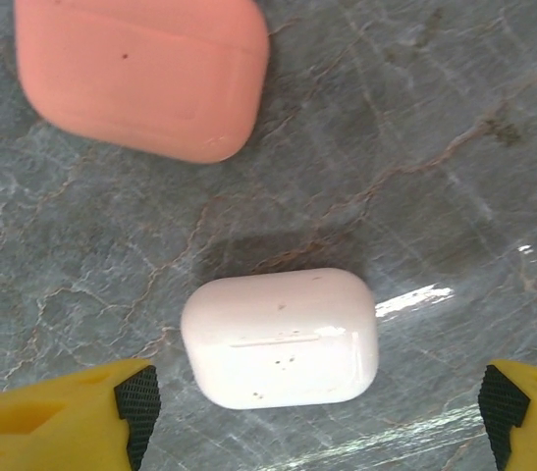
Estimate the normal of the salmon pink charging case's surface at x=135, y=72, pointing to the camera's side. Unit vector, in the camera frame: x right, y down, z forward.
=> (-0.14, 0.34, -0.93)
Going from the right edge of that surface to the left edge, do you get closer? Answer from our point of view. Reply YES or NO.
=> NO
